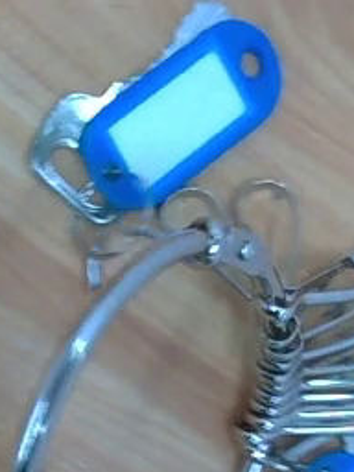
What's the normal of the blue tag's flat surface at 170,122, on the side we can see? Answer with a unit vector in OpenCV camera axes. x=0.16, y=-0.06, z=-0.98
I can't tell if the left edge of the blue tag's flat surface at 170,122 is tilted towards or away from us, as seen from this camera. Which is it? towards us
